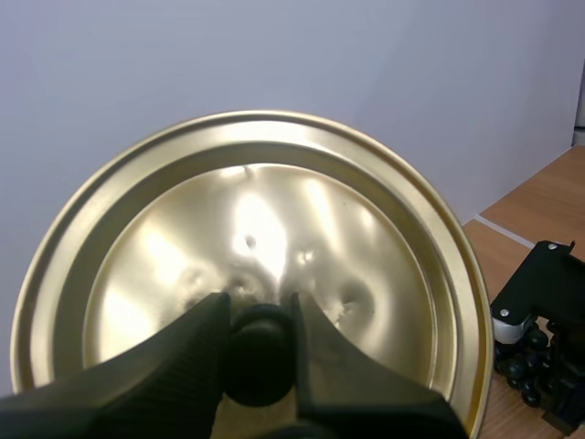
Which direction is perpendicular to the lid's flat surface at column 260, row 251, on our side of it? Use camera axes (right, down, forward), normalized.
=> [0.02, -0.08, -1.00]
